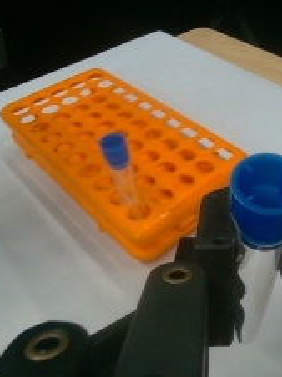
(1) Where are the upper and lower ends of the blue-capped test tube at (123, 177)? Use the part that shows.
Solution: (110, 133) and (136, 219)
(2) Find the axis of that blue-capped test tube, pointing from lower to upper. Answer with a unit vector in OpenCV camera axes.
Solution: (-0.16, -0.63, -0.76)
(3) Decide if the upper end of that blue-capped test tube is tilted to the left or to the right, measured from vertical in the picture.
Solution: Left.
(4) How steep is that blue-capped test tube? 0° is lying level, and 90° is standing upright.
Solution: 85°.
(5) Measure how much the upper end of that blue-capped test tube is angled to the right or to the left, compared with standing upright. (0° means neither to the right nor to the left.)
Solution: 0°.
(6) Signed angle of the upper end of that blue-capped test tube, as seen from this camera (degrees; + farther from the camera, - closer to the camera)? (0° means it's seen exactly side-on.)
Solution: -48
